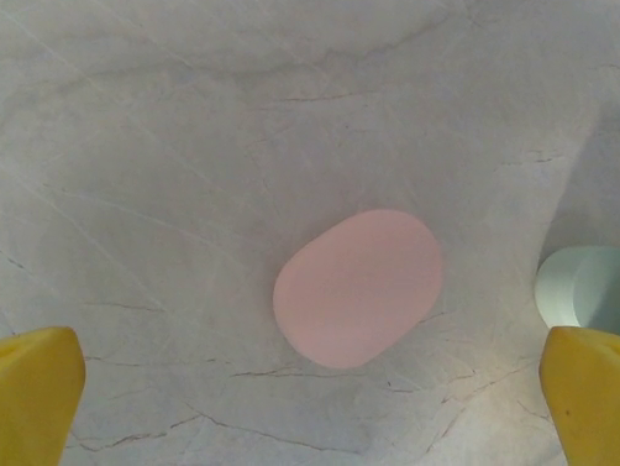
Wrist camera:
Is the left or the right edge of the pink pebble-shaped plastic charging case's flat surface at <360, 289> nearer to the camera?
left
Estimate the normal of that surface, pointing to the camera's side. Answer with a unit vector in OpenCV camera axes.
(0.31, 0.03, -0.95)
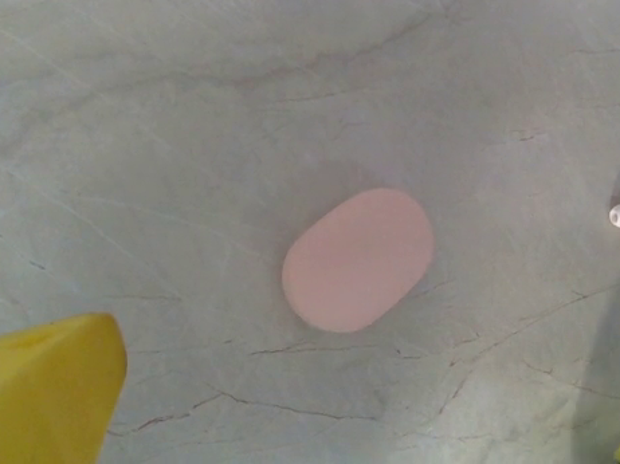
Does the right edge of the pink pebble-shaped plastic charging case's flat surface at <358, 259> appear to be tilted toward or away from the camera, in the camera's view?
away
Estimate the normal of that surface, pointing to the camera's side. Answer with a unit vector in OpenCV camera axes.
(0.24, -0.04, -0.97)
